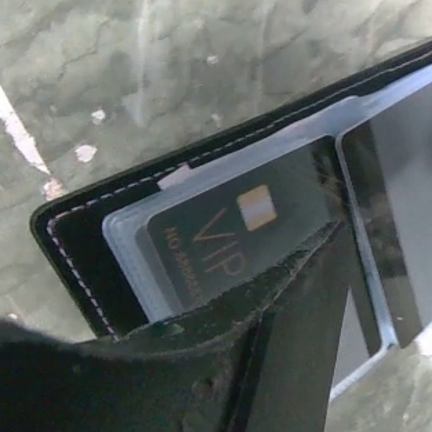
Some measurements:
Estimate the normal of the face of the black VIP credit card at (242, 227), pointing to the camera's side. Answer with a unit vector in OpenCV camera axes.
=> x=0.38, y=0.32, z=-0.87
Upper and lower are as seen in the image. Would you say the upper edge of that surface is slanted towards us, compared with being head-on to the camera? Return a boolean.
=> True
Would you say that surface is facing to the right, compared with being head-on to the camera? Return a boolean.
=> True
